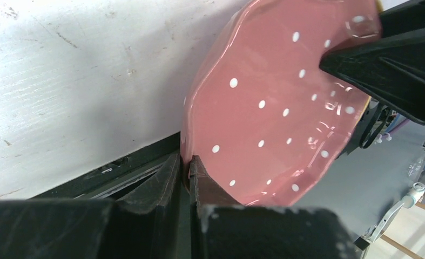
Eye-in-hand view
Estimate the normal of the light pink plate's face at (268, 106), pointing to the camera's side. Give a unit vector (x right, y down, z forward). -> [0.53, 0.38, -0.76]
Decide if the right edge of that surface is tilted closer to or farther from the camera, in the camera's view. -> Farther.
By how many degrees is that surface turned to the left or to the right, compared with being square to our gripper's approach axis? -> Right by 31°.
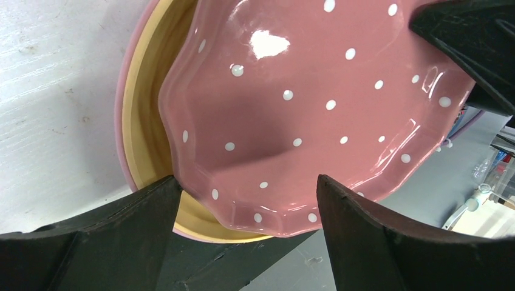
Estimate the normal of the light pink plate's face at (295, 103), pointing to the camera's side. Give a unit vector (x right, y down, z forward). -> [0.32, 0.51, -0.80]
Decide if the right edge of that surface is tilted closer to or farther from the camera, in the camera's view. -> Farther.
